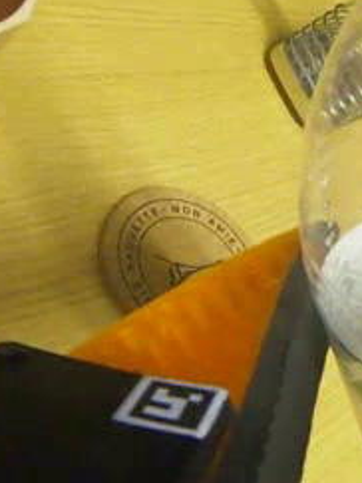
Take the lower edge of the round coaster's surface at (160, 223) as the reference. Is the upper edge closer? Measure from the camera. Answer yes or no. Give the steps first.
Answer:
Normal (right, down, forward): [0.49, -0.35, -0.80]
Result: No.
